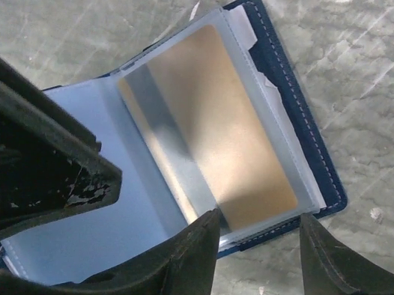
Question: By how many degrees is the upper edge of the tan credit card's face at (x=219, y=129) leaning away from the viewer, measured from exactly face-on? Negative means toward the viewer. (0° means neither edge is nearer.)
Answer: -3

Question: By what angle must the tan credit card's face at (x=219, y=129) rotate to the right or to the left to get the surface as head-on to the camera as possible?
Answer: turn it to the right by 18°

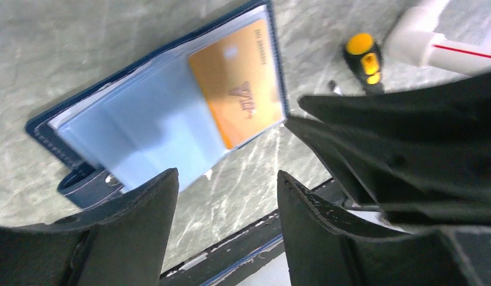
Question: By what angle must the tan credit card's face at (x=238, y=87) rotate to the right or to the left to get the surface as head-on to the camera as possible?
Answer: turn it to the left by 35°

